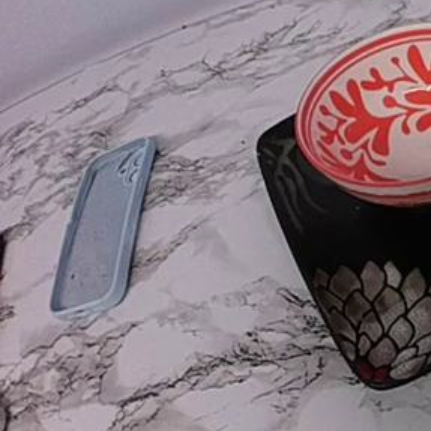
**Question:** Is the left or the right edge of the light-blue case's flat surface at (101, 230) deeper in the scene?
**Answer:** left

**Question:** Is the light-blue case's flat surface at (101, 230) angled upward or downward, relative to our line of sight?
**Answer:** up

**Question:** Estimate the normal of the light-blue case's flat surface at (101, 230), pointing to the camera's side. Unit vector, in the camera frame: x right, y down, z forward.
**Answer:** x=-0.52, y=-0.55, z=-0.65

